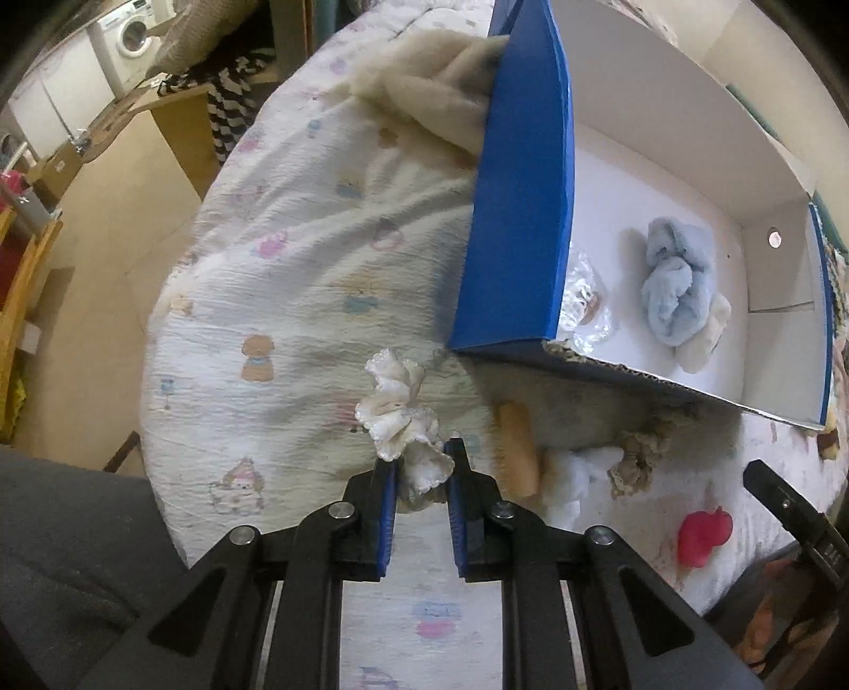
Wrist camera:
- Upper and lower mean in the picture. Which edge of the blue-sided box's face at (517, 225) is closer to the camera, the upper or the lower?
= The lower edge.
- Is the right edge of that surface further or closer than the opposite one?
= Closer.
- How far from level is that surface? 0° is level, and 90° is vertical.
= 89°.
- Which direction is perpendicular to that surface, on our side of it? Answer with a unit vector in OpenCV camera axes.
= (-0.97, -0.21, -0.14)
